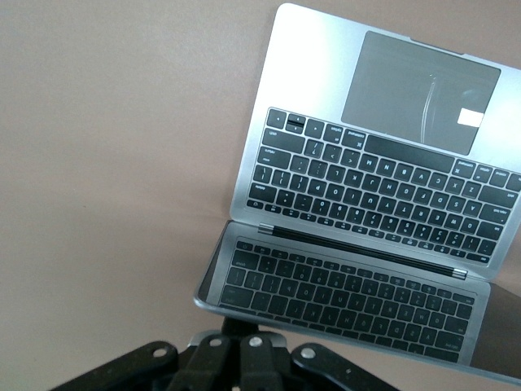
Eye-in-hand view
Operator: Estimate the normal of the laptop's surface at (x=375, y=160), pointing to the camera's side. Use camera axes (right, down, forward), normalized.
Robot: (0.00, 0.22, -0.97)
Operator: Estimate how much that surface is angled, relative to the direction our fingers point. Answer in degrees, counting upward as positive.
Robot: -9
